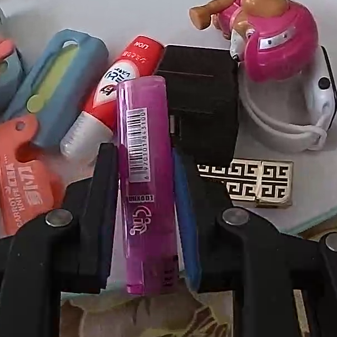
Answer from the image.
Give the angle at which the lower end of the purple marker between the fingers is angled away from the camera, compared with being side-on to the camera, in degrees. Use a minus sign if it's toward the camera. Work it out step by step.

Ends: lower (154,294); upper (138,77)
Axis, upper to lower (right, down, forward): (0.08, 1.00, 0.00)
Result: 3

